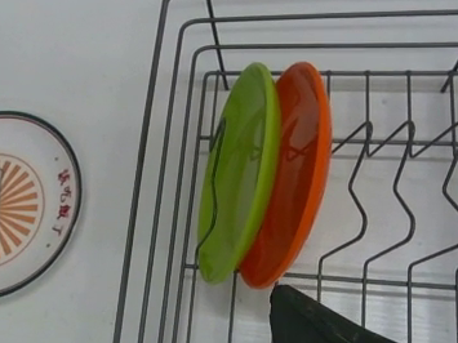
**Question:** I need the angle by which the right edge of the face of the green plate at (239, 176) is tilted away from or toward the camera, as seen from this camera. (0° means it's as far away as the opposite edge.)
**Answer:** toward the camera by 73°

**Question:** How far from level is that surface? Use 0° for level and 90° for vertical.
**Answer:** 67°

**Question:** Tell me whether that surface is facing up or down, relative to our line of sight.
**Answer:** up

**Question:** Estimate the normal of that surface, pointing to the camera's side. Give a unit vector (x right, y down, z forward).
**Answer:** x=-0.94, y=-0.19, z=-0.27

